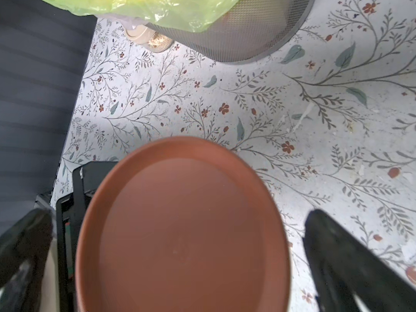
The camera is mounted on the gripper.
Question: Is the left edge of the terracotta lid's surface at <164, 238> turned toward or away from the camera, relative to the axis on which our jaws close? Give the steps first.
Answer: Normal (right, down, forward): [-0.10, -0.23, -0.97]
Line between the fingertips: [0.99, -0.01, 0.10]
Result: Away

